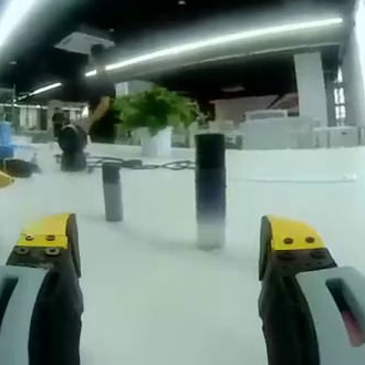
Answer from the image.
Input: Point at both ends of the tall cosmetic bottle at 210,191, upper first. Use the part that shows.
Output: 209,133 and 211,248
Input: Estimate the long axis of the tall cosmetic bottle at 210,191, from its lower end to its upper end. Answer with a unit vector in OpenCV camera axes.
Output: x=-0.04, y=-0.97, z=-0.24
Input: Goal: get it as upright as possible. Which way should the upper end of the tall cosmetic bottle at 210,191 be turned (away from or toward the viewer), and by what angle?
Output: turn it 1° away from the viewer
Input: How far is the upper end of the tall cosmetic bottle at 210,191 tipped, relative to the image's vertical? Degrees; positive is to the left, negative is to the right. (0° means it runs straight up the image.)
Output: 1
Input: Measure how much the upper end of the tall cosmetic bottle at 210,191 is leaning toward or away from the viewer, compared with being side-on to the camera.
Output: 17° toward the viewer
